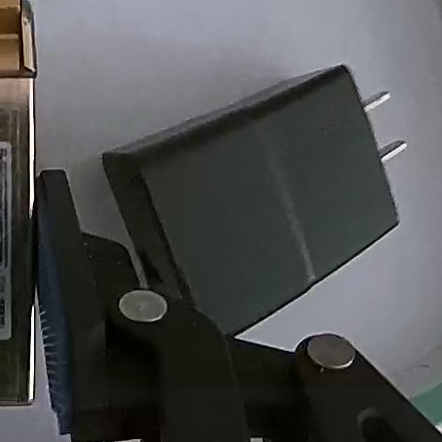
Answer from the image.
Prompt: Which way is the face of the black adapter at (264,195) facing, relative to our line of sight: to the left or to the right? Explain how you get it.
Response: Normal (right, down, forward): [0.42, 0.08, -0.91]
Result: Right

